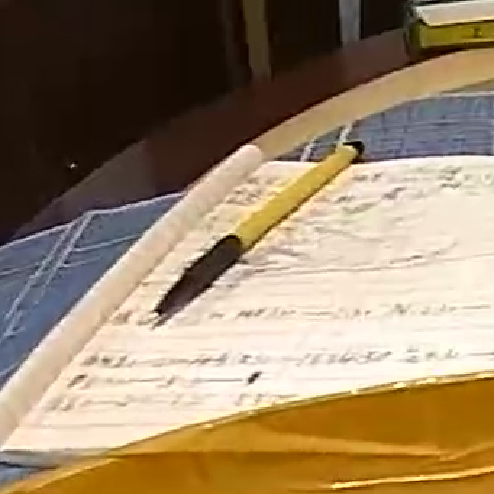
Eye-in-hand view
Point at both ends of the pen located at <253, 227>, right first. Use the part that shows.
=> <358, 145> and <154, 317>
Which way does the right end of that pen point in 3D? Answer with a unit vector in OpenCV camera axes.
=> [0.52, -0.47, 0.71]
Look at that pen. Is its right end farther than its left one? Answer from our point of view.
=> Yep
